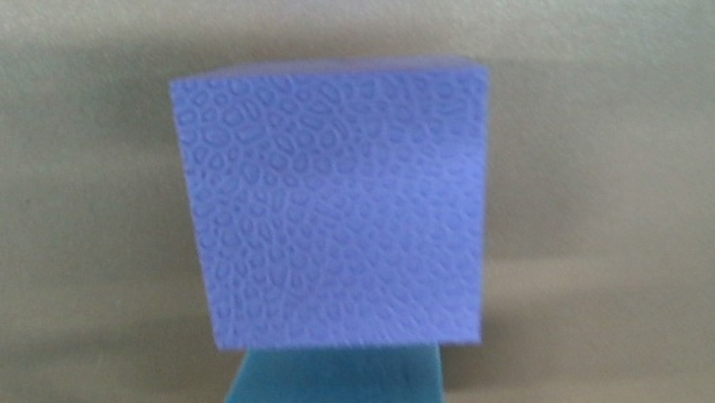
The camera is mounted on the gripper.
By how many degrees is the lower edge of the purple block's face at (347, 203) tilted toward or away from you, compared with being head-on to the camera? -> 16° away
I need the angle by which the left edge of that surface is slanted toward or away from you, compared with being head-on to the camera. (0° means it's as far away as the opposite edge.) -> 6° away
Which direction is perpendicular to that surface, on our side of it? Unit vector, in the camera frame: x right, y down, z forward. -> x=-0.08, y=0.27, z=-0.96
